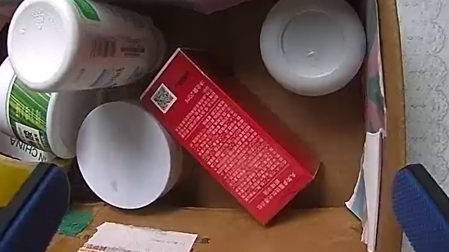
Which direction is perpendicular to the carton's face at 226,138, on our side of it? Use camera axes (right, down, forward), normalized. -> x=-0.32, y=0.16, z=-0.93
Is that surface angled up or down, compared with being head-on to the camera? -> down
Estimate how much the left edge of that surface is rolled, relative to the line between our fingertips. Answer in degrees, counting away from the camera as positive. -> 18
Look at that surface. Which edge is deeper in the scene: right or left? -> left
